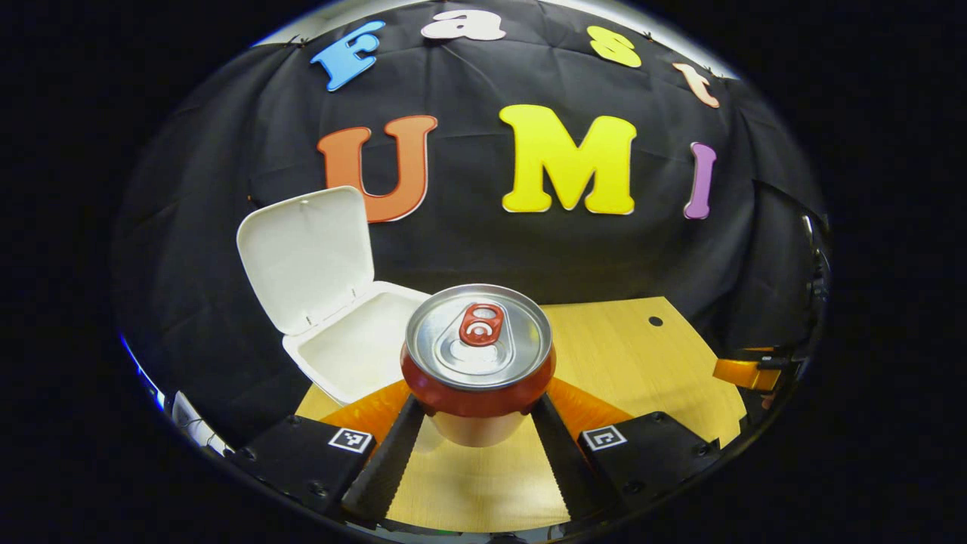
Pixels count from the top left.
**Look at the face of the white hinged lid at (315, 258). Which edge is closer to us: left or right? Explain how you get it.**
Normal (right, down, forward): x=0.90, y=0.22, z=-0.38
Result: The left edge.

